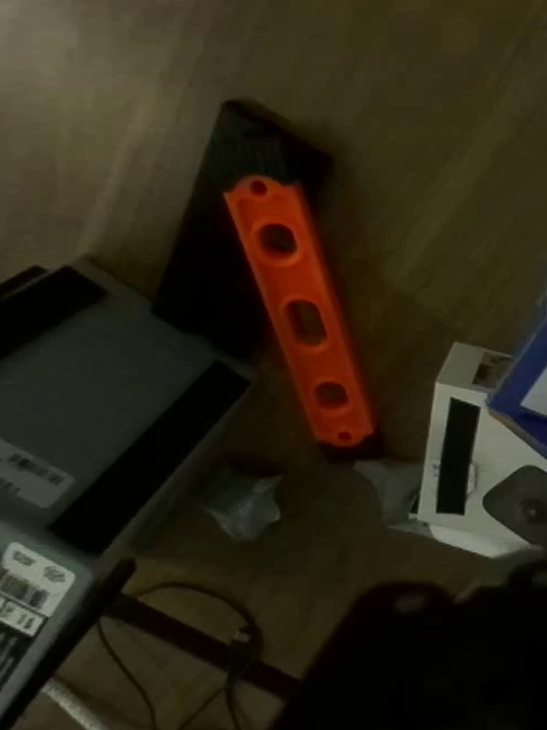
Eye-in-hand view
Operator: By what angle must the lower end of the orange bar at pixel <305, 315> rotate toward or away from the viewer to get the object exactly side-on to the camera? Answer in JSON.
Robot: {"turn": "toward", "degrees": 25}
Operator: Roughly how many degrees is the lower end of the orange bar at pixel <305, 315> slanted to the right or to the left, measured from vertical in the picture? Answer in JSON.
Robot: {"direction": "right", "degrees": 19}
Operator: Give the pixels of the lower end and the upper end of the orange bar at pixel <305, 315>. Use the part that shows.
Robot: <351, 447> and <256, 175>
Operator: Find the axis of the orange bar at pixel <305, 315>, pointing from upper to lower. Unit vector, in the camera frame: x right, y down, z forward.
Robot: [0.30, 0.84, 0.45]
